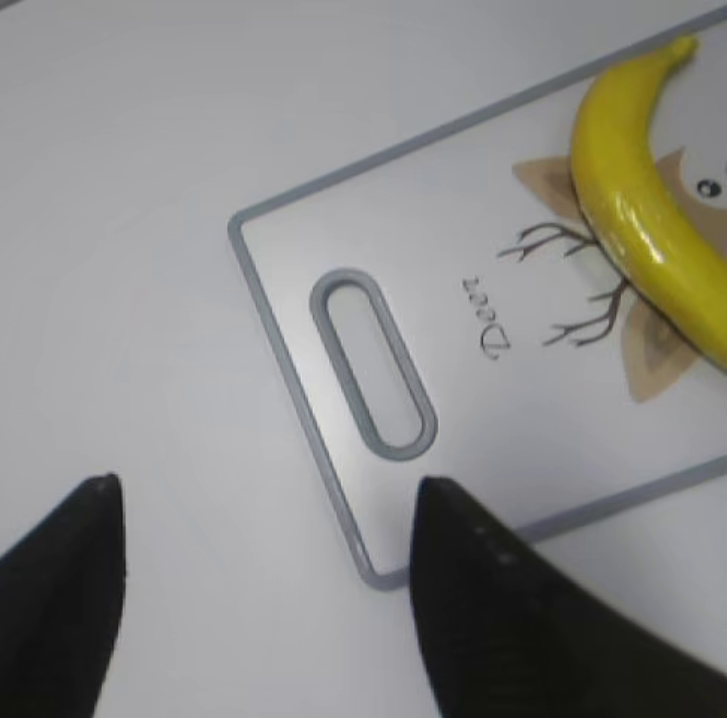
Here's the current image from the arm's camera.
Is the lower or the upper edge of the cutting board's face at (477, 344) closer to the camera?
lower
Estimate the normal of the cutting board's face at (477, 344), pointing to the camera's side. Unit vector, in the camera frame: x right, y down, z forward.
[0.00, -0.15, -0.99]
